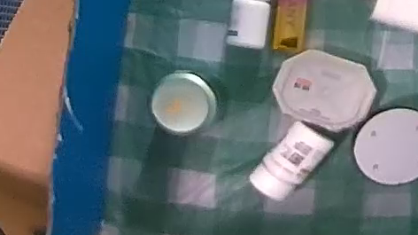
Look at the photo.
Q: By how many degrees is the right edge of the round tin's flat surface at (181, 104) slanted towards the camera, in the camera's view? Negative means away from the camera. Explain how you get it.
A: Normal (right, down, forward): [-0.18, 0.09, -0.98]
Result: 13
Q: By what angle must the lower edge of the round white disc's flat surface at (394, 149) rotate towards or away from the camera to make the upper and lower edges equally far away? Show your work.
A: Normal (right, down, forward): [-0.13, 0.10, -0.99]
Result: Turn it towards the camera by 10 degrees
